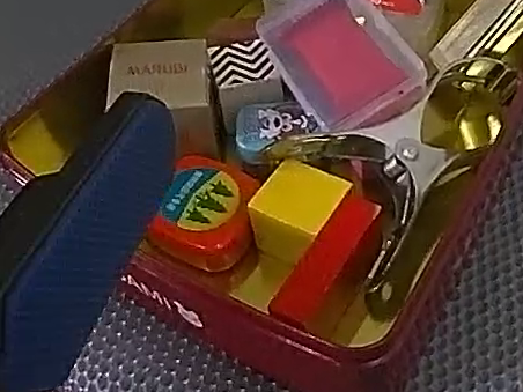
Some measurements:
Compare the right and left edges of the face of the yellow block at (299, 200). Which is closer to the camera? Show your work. Normal (right, down, forward): [-0.16, -0.55, -0.82]
Result: right
